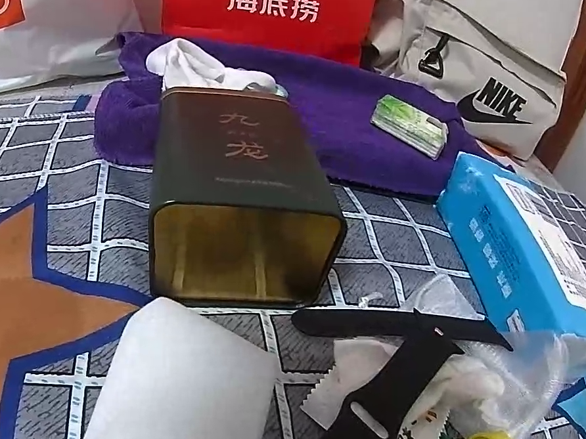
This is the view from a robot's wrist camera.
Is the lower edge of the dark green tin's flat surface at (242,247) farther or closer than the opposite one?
farther

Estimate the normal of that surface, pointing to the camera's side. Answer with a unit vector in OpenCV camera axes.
[0.17, 0.66, -0.73]

